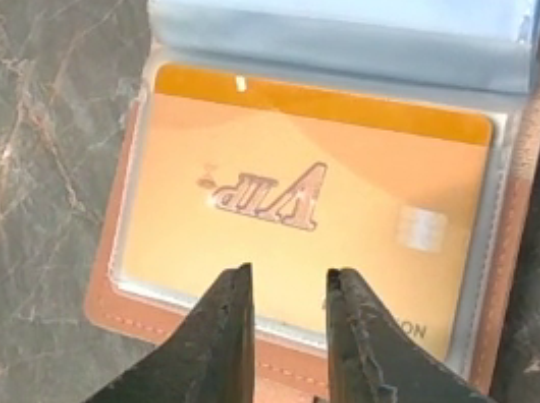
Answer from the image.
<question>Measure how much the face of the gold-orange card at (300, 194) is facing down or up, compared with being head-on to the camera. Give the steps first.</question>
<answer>Normal (right, down, forward): (-0.47, 0.00, -0.88)
Result: 0°</answer>
